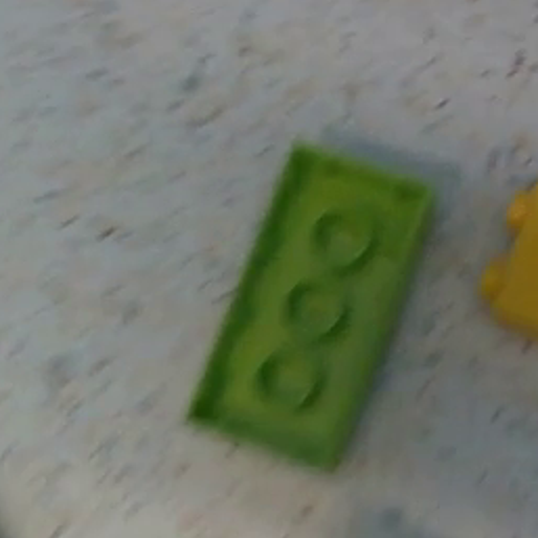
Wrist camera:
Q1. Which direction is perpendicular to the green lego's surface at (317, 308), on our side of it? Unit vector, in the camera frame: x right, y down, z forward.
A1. x=-0.31, y=-0.28, z=-0.91

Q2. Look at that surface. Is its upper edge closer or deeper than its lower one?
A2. deeper

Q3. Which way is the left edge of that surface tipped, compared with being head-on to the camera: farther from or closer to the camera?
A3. farther

